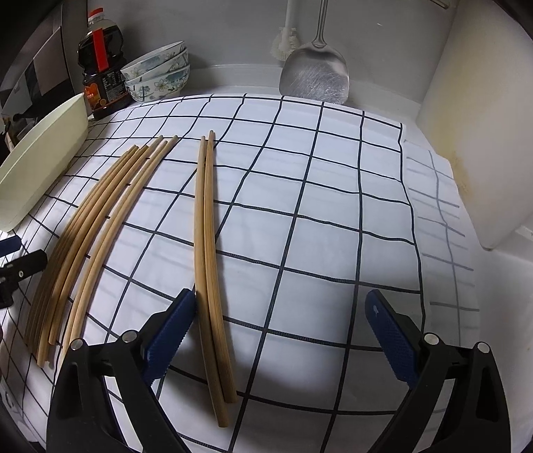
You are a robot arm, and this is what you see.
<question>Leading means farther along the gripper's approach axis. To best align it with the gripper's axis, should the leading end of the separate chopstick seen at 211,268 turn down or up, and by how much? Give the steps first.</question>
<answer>Ends: upper 211,130; lower 232,403
Axis, lower to upper (right, down, forward): (-0.18, -0.81, 0.55)
Fingers: (0.06, -0.21, 0.98)
Result: turn it 45° down</answer>
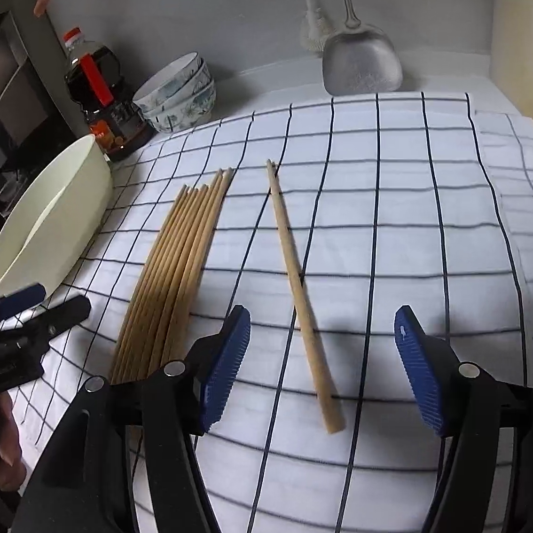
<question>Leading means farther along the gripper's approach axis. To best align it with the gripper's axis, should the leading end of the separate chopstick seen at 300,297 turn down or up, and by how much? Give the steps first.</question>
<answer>Ends: upper 269,160; lower 336,432
Axis, lower to upper (right, down, forward): (-0.14, -0.81, 0.57)
Fingers: (0.18, -0.32, 0.93)
Result: turn it 38° down</answer>
